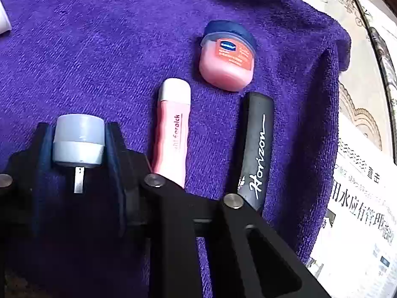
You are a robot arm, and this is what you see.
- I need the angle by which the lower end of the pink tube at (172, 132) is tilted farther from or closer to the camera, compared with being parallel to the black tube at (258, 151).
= 4° farther from the camera
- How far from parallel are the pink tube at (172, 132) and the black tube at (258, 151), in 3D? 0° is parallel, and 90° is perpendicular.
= 7°
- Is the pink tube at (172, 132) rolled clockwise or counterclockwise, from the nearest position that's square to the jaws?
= clockwise
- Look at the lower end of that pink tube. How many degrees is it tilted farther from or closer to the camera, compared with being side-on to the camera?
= 17° closer to the camera
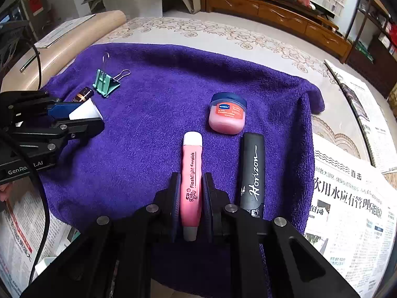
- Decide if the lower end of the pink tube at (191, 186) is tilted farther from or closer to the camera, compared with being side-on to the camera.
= closer to the camera
